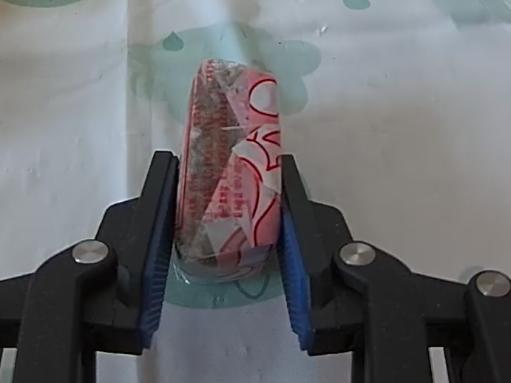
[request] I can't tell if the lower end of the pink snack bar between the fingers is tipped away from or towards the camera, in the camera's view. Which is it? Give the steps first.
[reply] Ends: lower (x=227, y=280); upper (x=234, y=60)
Axis, upper to lower (right, down, forward): (0.00, 0.96, -0.28)
Result: Towards.
